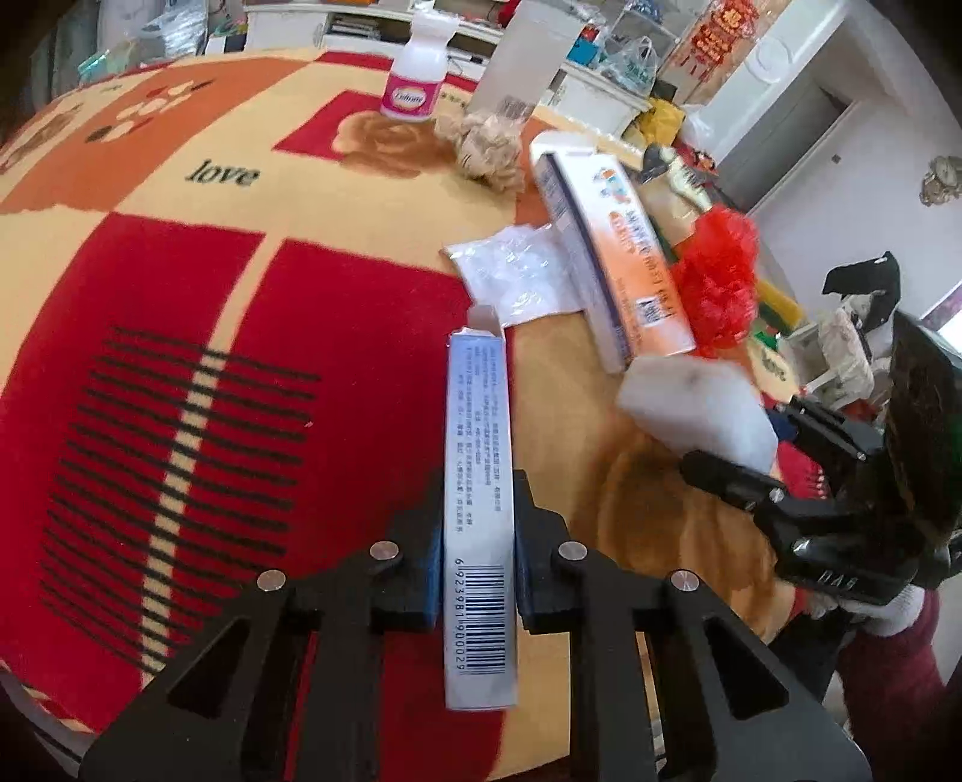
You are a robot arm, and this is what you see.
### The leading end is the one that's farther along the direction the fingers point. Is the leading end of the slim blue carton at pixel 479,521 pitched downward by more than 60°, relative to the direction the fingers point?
No.

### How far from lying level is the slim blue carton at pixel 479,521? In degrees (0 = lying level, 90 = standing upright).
1°.

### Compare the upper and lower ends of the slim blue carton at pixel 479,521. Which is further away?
Upper.

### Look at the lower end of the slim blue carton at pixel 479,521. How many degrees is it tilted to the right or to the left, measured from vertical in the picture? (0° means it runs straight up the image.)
1° right.

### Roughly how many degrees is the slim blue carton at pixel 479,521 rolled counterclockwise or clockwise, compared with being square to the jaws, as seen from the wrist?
1° CCW.

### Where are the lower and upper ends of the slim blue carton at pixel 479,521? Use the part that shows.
481,711 and 476,327

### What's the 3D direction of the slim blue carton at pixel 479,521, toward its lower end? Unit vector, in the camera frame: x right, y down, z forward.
x=0.02, y=0.88, z=-0.47

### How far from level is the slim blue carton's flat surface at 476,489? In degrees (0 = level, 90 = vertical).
14°.

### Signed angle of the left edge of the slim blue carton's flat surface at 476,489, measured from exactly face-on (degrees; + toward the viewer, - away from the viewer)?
7

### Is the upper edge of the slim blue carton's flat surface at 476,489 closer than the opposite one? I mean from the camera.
No.

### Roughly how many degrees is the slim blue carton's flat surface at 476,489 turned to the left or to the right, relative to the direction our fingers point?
8° right.

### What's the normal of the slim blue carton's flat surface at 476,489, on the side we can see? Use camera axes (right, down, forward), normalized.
x=0.12, y=-0.48, z=-0.87

